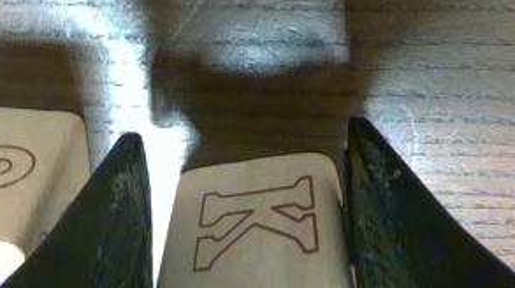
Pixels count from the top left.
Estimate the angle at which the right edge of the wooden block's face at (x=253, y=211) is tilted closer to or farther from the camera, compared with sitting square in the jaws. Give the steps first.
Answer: Normal (right, down, forward): [-0.12, -0.75, -0.65]
Line between the fingertips: [1.00, 0.00, 0.04]
Result: closer by 9°
